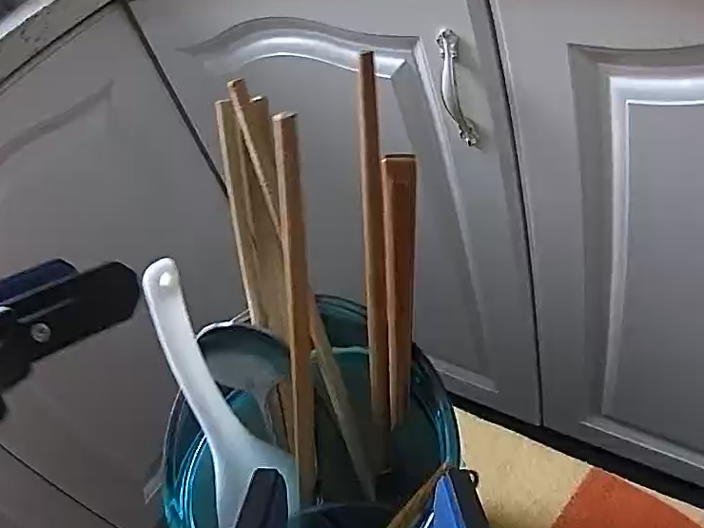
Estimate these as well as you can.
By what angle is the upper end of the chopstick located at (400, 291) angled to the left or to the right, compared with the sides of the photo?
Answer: Right by 1°
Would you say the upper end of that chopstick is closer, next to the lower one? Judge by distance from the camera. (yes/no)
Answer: Yes
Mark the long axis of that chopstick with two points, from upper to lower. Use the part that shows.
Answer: (400, 155) and (398, 428)
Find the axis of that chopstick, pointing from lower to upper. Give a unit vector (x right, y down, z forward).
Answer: x=-0.04, y=-0.87, z=-0.49
